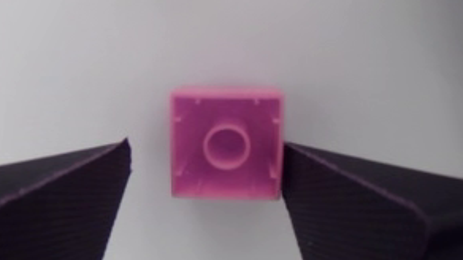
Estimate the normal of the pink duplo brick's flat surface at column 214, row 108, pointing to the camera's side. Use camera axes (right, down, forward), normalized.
[0.05, 0.29, -0.96]
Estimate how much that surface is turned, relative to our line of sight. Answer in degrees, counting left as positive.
0
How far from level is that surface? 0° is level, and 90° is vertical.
6°
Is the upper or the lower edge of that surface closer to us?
The upper edge
